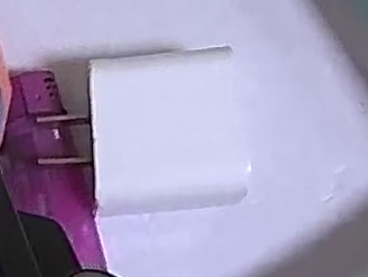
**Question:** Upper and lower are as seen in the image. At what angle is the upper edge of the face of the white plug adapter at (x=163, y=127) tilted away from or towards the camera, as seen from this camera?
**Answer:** 17 degrees away

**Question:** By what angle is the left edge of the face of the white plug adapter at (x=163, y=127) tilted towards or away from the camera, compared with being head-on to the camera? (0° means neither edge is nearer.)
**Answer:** 6 degrees towards

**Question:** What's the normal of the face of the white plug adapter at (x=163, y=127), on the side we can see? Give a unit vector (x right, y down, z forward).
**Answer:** x=0.13, y=-0.27, z=-0.95

